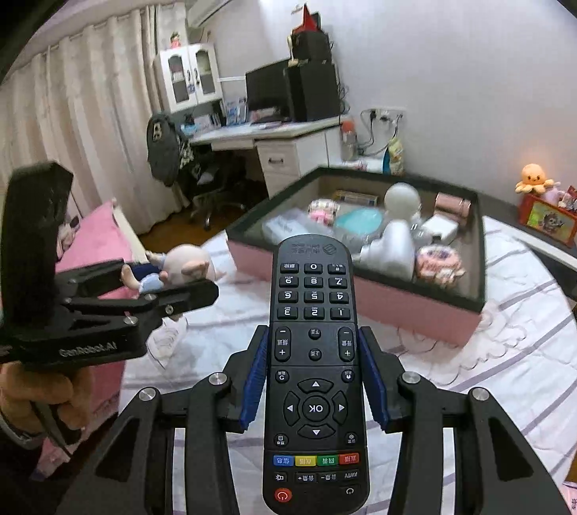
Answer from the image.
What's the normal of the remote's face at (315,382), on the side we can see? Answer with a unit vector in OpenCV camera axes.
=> (-0.04, -0.62, -0.79)
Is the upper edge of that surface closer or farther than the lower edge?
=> Farther.
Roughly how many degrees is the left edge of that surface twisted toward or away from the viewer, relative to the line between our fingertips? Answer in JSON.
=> {"direction": "toward", "degrees": 2}
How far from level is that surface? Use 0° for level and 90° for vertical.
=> 16 deg.
